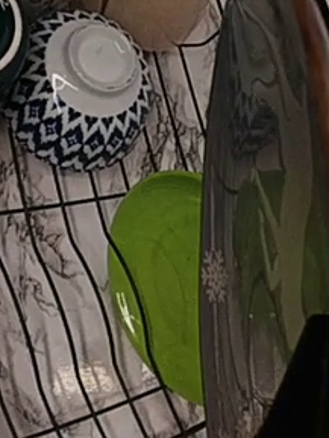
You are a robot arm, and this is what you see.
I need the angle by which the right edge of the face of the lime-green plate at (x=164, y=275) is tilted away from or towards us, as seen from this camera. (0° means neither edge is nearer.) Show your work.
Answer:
Normal (right, down, forward): [-0.64, 0.18, -0.74]
Result: Towards by 42 degrees.
